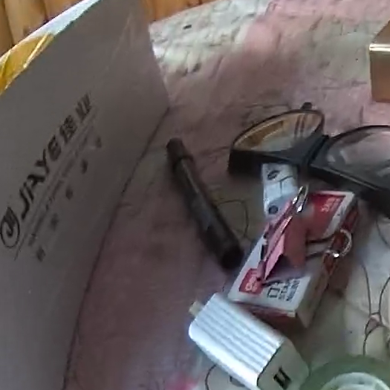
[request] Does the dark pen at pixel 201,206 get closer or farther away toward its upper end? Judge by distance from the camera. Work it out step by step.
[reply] Ends: upper 171,138; lower 236,272
Axis, lower to upper (right, down, forward): (-0.28, -0.49, 0.83)
Result: Farther away
